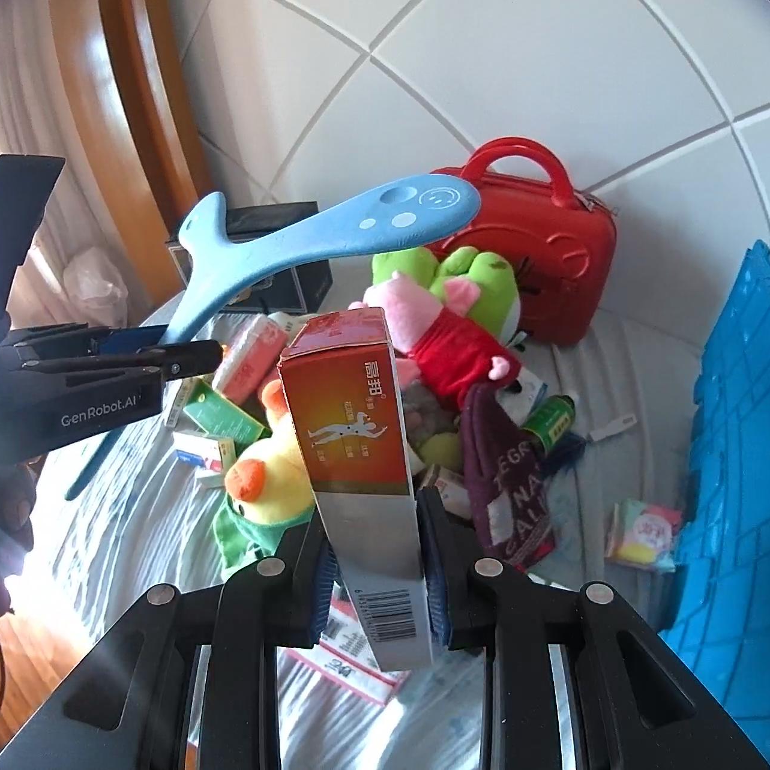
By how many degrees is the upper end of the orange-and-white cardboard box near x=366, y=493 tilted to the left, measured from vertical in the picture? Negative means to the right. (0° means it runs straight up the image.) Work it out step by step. Ends: upper x=333, y=312; lower x=403, y=670
Result: 11
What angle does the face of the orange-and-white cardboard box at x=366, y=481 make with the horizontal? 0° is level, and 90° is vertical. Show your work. Normal (right, down, forward): [0.02, 0.37, -0.93]
Up: [-0.08, -0.63, -0.77]
Result: 61 degrees
